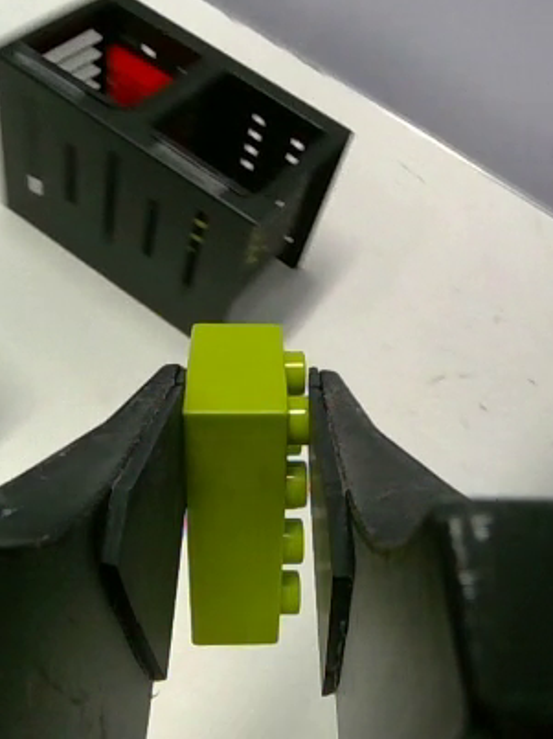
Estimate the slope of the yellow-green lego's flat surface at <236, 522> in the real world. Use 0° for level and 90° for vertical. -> 67 deg
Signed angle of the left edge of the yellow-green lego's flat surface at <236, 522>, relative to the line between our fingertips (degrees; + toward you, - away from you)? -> 3
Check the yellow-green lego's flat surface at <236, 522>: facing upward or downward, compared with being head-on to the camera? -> down
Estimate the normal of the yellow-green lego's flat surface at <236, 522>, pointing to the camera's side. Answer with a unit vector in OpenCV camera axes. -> [0.03, 0.57, -0.82]
